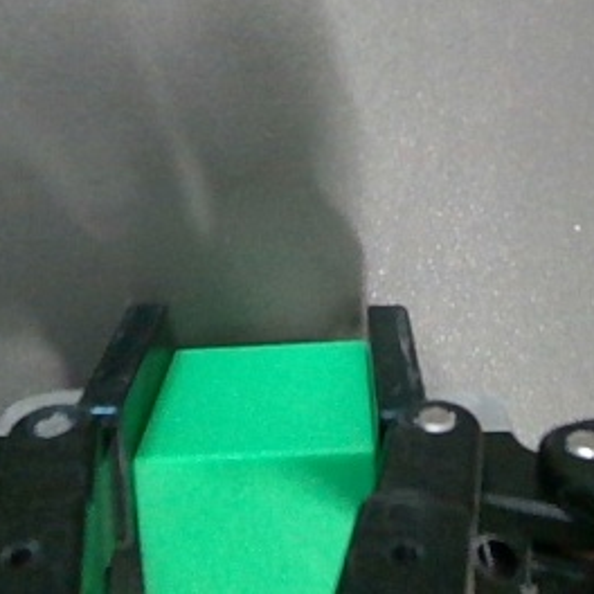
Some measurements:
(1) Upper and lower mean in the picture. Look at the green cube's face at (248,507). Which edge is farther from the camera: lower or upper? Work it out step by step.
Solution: Normal (right, down, forward): (-0.01, 0.40, -0.92)
Result: Lower.
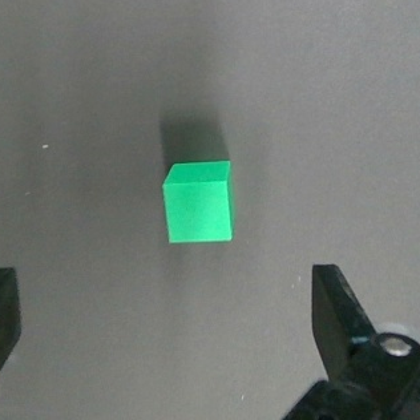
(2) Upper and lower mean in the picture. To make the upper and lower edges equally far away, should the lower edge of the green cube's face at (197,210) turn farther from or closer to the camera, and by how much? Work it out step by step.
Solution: Normal (right, down, forward): (-0.09, 0.38, -0.92)
Result: Turn it closer to the camera by 22 degrees.
